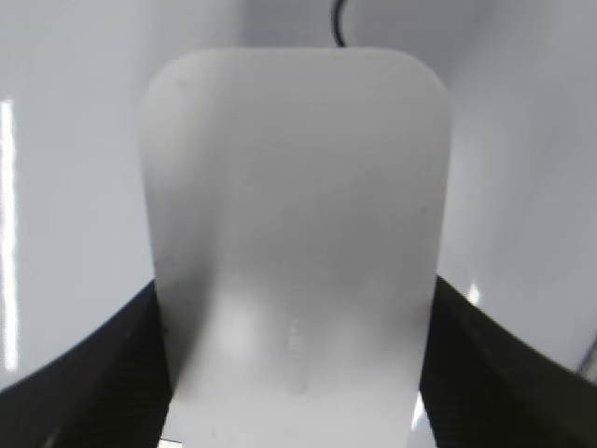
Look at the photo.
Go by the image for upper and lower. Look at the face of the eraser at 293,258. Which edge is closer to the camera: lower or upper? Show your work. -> Normal (right, down, forward): (0.00, 0.39, -0.92)
Result: the upper edge
